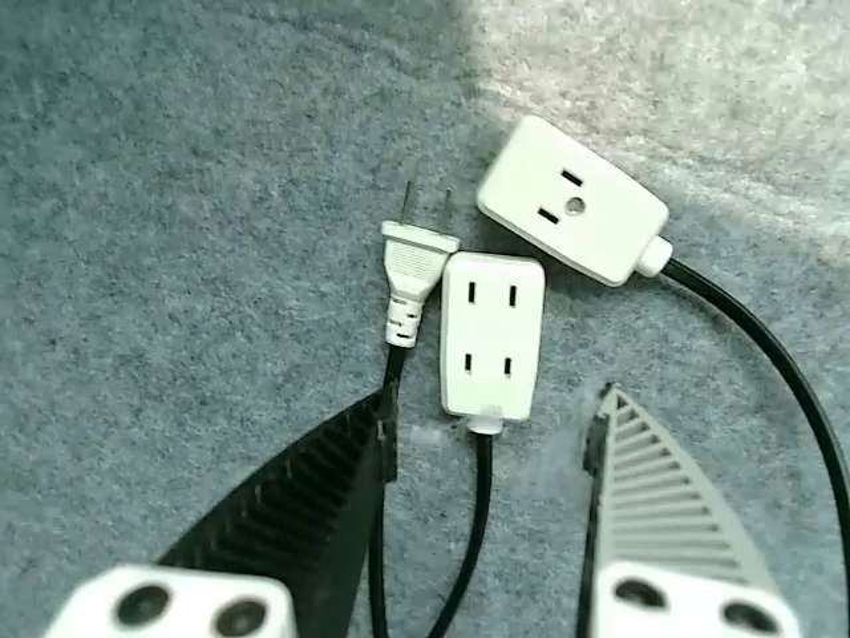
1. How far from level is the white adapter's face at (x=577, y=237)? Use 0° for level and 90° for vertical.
6 degrees
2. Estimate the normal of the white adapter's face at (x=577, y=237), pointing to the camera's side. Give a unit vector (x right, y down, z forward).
[-0.06, 0.20, -0.98]
